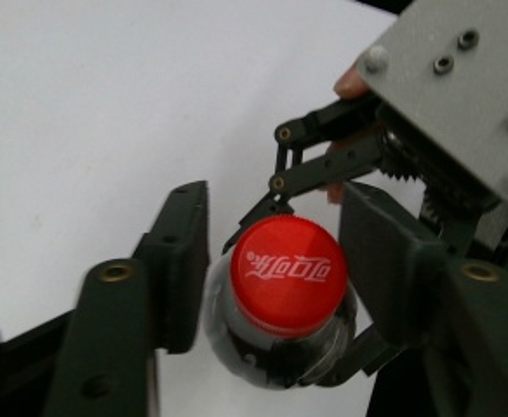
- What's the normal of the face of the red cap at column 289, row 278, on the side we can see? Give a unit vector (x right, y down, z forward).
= x=0.05, y=-0.39, z=-0.92
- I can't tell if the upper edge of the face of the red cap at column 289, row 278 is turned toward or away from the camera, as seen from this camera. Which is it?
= Away from the camera
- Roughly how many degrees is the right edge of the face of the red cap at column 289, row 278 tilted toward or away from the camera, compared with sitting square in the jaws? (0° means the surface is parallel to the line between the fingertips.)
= 2 degrees away from the camera
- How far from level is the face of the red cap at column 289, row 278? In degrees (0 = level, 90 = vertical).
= 5 degrees
